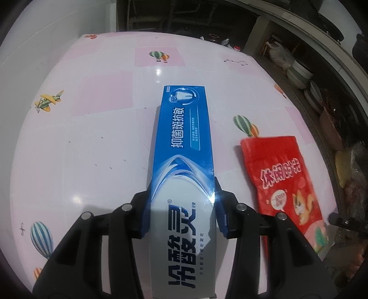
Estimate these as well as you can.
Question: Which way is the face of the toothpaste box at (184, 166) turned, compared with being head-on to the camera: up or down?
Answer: up

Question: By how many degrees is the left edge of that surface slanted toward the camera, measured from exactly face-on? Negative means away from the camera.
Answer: 3

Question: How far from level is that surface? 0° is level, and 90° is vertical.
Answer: 8°

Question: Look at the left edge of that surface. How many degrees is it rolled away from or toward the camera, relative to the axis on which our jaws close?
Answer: 2° toward

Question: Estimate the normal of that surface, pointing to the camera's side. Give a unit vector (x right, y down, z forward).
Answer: [0.05, -0.45, -0.89]

